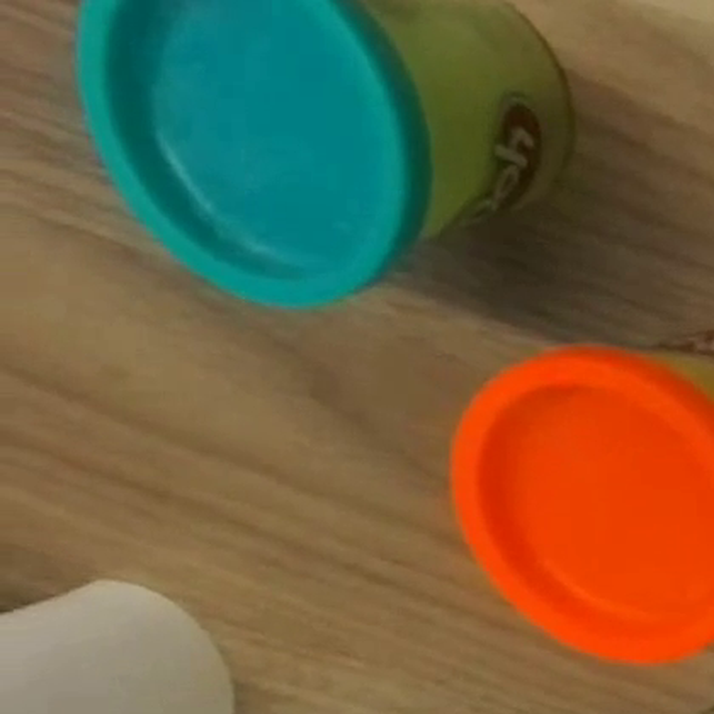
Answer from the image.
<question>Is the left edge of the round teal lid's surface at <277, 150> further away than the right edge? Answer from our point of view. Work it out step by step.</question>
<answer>Normal (right, down, forward): (-0.67, 0.26, -0.69)
Result: Yes.</answer>
